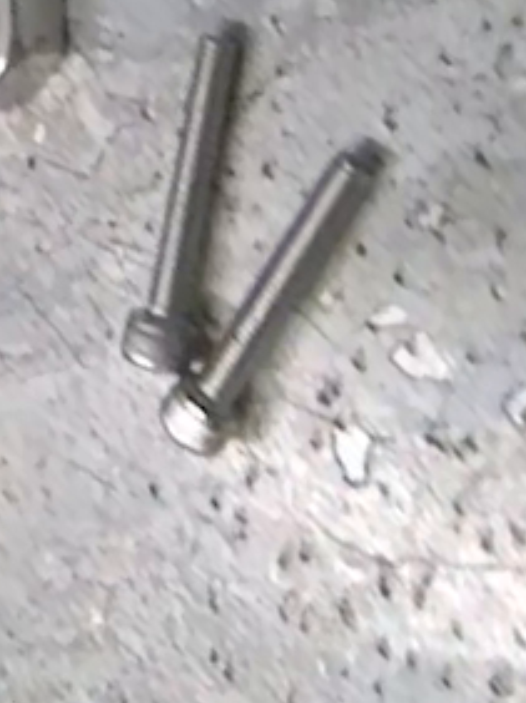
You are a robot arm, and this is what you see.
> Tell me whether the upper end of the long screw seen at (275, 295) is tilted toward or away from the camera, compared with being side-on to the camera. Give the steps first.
Ends: upper (370, 143); lower (181, 447)
Axis, lower to upper (right, down, forward): x=0.52, y=-0.77, z=-0.37
Result: Toward.
